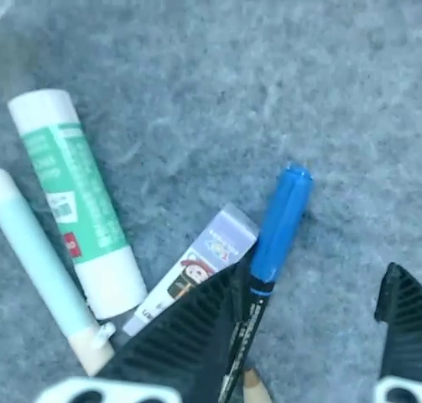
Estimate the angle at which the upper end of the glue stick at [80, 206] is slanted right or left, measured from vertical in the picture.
23° left
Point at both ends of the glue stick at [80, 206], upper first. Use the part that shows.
[31, 91] and [126, 311]
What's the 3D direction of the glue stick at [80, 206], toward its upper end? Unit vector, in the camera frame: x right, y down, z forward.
[-0.36, -0.93, -0.04]
